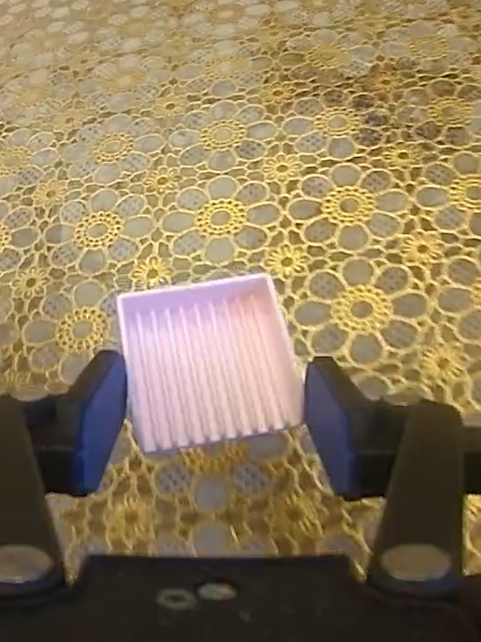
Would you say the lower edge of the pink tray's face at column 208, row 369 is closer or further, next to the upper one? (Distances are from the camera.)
closer
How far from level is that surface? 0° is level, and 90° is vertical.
9 deg
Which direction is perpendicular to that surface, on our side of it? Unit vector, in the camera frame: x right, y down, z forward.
x=0.01, y=-0.53, z=-0.84
